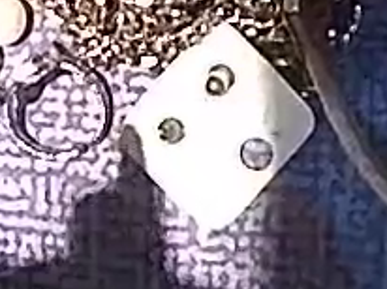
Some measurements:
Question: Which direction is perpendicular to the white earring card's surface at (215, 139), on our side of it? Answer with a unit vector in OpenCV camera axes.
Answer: [-0.26, 0.08, -0.96]

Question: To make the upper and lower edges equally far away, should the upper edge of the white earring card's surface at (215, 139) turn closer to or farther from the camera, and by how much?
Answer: turn it 5 deg farther from the camera

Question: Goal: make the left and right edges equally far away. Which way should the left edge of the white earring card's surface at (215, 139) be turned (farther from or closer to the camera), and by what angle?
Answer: turn it 14 deg closer to the camera

